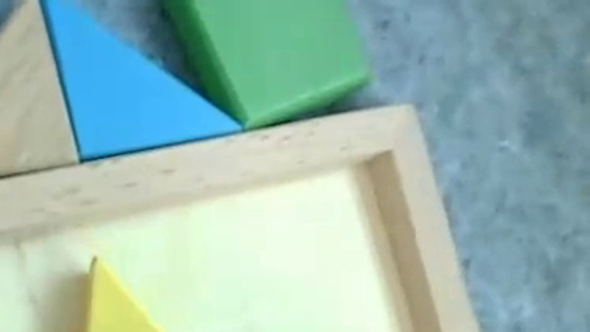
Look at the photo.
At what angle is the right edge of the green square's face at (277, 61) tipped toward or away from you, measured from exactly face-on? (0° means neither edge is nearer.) 34 deg away
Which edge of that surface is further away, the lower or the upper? Upper
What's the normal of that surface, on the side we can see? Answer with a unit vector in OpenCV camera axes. x=0.53, y=-0.32, z=-0.79
